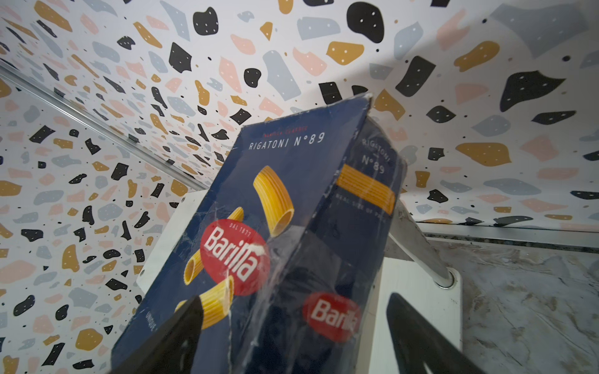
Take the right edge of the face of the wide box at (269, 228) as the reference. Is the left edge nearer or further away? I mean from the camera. Further away
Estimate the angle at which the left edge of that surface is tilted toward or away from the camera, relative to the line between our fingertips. Away from the camera by 40 degrees
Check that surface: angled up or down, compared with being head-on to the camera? Up
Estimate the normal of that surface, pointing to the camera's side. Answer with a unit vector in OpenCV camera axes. (-0.63, -0.51, -0.59)
